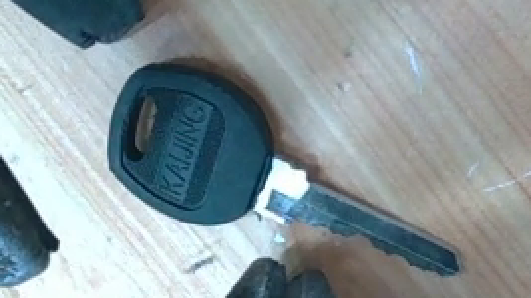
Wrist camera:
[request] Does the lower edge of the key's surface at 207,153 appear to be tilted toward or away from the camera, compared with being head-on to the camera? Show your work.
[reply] Normal (right, down, forward): x=-0.30, y=0.26, z=-0.92
Result: away
